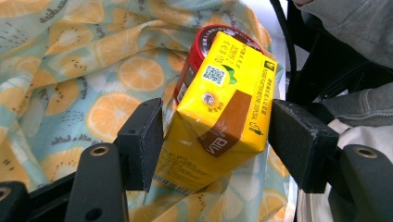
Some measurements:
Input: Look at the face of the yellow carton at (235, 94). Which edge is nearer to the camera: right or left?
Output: left
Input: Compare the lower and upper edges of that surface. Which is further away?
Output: upper
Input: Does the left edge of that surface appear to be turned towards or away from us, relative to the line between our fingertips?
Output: towards
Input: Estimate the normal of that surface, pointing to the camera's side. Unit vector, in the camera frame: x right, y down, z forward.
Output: [0.34, -0.48, -0.81]
